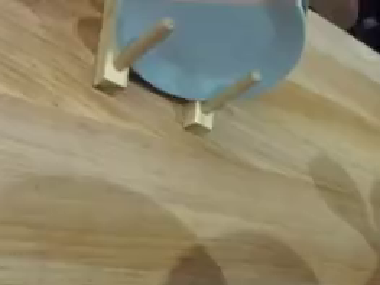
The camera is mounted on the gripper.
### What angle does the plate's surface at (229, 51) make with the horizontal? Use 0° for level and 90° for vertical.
81 degrees

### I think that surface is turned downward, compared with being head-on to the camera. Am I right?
yep

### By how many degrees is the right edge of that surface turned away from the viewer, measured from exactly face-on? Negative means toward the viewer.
4

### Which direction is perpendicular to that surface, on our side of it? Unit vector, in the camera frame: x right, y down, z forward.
[0.02, 0.84, -0.54]

